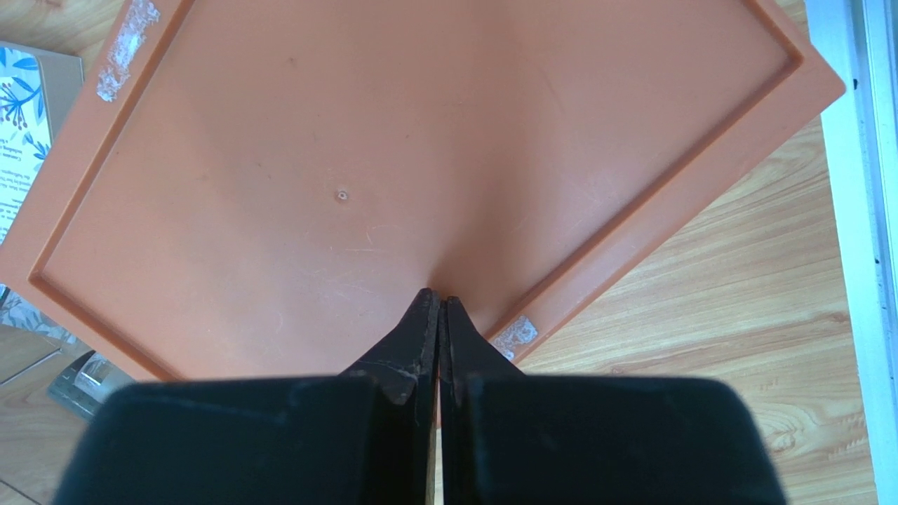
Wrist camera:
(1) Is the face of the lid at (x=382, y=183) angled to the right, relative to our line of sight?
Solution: no
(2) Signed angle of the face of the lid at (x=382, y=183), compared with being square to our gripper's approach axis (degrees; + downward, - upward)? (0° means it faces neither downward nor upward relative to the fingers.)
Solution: -31
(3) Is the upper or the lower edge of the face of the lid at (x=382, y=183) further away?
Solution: lower
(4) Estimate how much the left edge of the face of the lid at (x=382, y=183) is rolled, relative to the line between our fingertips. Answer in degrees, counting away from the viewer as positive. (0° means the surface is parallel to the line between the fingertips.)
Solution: 6
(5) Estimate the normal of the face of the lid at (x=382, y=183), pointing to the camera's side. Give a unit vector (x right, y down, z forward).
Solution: (-0.11, 0.33, -0.94)
